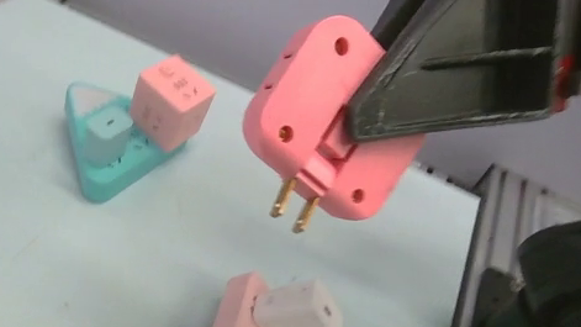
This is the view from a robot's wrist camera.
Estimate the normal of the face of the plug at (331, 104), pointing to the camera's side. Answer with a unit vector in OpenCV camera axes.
x=0.43, y=0.04, z=-0.90
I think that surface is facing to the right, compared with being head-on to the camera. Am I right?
Yes
